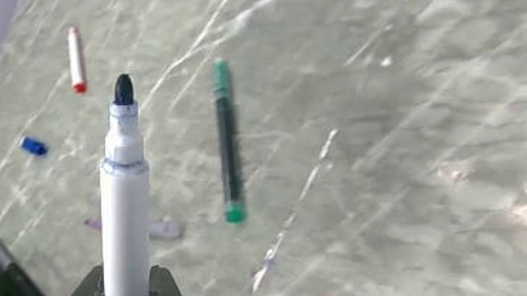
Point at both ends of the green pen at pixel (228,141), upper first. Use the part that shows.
(219,58) and (236,222)
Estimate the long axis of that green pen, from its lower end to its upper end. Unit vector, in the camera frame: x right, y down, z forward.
x=-0.12, y=-0.88, z=0.47
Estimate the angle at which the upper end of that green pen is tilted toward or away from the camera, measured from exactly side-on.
Away from the camera by 29°
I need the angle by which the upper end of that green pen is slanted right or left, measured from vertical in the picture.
Left by 6°
